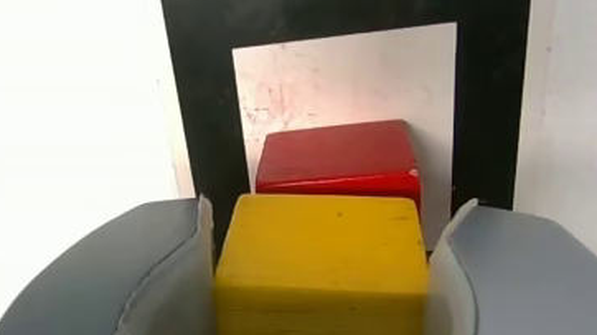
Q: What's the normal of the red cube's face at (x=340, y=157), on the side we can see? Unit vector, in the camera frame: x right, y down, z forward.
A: [-0.09, -0.92, -0.37]
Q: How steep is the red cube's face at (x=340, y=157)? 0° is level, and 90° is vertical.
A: 90°
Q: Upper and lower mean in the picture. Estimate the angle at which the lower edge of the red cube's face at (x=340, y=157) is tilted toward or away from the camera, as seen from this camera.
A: toward by 69°
